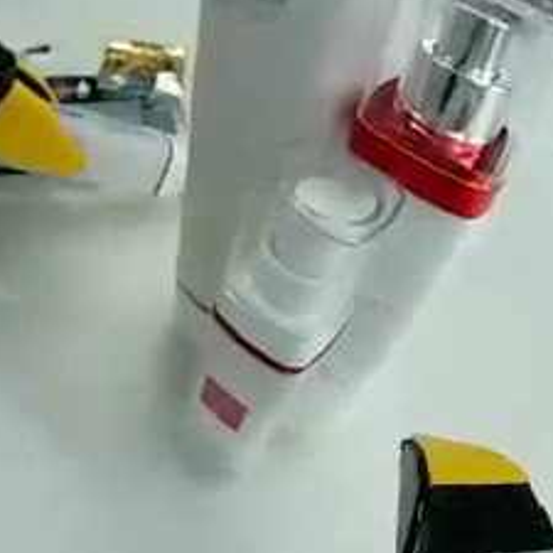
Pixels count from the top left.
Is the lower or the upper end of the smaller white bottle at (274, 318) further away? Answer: The lower end.
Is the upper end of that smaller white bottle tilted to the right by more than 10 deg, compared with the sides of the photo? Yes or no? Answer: Yes.
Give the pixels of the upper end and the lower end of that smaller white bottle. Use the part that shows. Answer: (333, 169) and (206, 462)
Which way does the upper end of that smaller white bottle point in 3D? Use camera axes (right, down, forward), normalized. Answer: x=0.27, y=-0.72, z=-0.64
